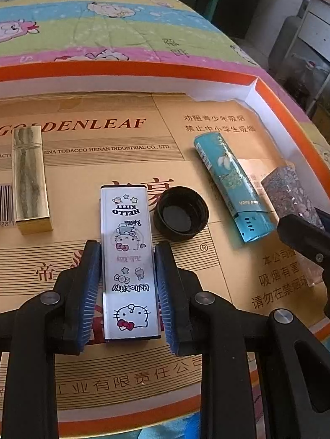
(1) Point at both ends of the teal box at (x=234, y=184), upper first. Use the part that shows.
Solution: (x=203, y=132) and (x=261, y=238)
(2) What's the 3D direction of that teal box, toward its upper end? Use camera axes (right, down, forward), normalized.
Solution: (-0.36, -0.88, 0.31)
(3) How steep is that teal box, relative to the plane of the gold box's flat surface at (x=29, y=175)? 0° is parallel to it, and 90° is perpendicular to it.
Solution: 2°
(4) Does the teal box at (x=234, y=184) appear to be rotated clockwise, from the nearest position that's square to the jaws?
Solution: no
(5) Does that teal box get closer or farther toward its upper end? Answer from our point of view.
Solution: farther
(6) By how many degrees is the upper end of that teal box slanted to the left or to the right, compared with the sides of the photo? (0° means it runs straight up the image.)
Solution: 28° to the left
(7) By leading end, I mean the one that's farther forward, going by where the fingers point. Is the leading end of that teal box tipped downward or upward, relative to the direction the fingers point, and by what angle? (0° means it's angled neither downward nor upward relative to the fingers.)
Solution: 44° upward
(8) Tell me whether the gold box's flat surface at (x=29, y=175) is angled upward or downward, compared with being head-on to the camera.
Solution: upward
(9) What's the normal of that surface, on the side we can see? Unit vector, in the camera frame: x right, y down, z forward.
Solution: (0.31, -0.40, -0.86)
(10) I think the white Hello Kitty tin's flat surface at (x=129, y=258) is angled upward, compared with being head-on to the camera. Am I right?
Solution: yes
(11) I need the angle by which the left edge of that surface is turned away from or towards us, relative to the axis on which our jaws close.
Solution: 4° towards us
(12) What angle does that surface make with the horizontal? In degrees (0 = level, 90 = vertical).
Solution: 7°
